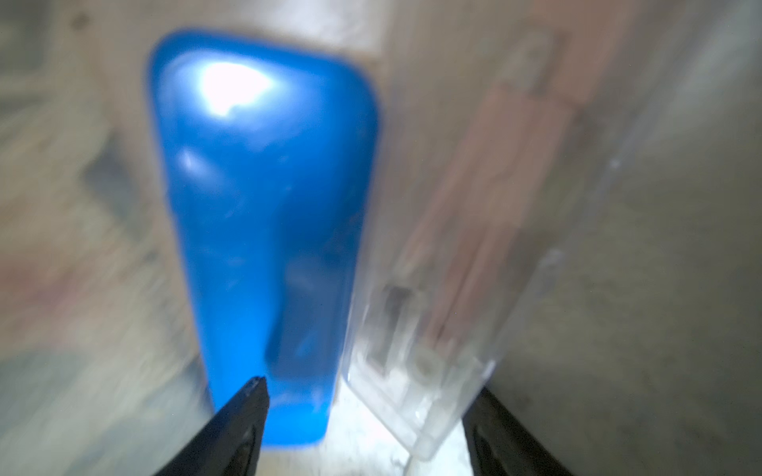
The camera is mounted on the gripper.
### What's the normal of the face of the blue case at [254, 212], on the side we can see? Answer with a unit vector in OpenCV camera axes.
[0.06, 0.46, -0.88]

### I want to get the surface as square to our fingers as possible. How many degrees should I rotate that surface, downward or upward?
Turn it 1 degree upward

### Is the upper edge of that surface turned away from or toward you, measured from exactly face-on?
Toward me

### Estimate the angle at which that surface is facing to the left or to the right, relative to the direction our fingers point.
2 degrees to the right

